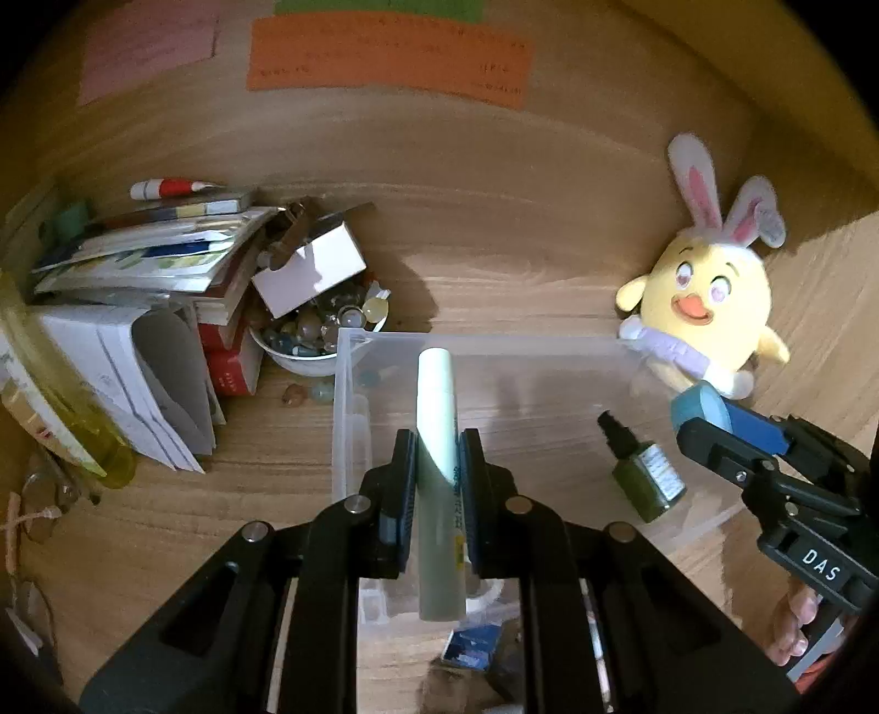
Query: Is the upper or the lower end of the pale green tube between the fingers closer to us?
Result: the lower end
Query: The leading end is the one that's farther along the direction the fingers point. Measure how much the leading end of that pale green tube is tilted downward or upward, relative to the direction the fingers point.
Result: upward by 38°
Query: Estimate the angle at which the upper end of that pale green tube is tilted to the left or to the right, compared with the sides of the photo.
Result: to the left by 2°
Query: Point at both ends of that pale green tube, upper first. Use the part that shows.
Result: [435, 348] and [442, 621]
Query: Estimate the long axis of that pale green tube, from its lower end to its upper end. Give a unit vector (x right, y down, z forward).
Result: (-0.03, -0.80, 0.60)
